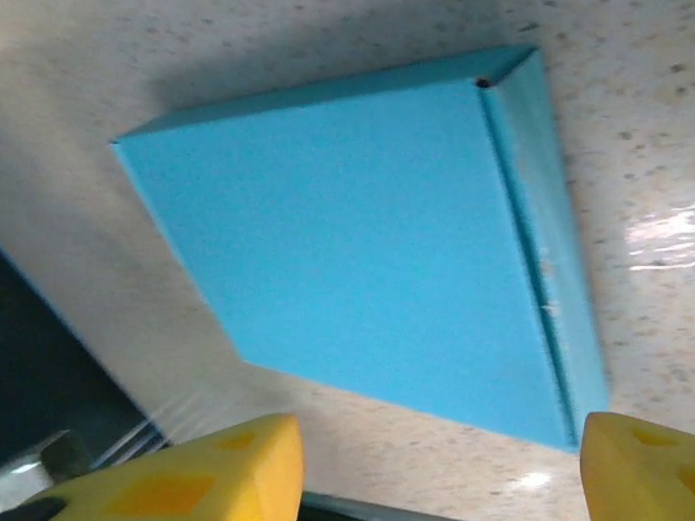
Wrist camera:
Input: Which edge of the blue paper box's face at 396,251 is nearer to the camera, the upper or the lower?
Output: upper
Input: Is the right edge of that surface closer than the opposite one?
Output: yes
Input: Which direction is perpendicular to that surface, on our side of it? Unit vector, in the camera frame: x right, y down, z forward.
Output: (-0.61, 0.56, -0.56)
